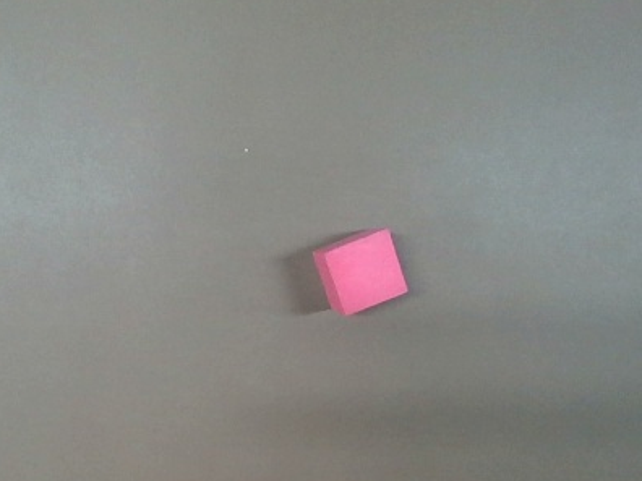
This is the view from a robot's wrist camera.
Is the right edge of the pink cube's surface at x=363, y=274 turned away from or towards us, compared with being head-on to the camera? Away
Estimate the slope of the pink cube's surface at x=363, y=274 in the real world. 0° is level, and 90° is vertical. 1°
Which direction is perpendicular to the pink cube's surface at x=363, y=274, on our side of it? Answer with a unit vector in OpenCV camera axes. (0.17, 0.00, -0.99)
